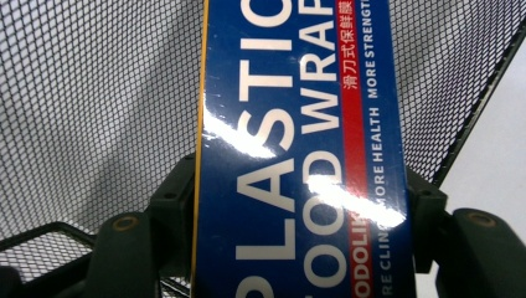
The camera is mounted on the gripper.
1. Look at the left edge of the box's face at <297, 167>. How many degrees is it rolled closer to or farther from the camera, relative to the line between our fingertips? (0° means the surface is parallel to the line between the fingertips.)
Farther from the camera by 1°
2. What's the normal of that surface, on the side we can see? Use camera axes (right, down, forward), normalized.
x=-0.02, y=-0.18, z=-0.98
